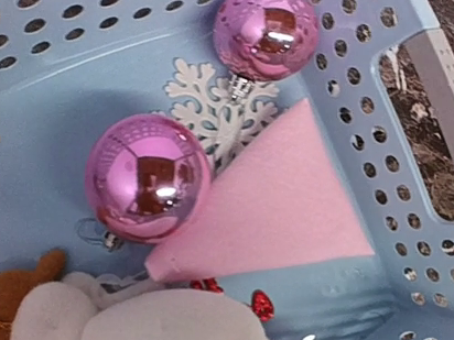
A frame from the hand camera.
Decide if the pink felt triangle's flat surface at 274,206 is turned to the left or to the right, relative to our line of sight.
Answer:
right
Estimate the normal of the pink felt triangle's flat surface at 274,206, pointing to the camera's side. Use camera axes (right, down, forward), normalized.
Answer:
(0.28, -0.19, -0.94)
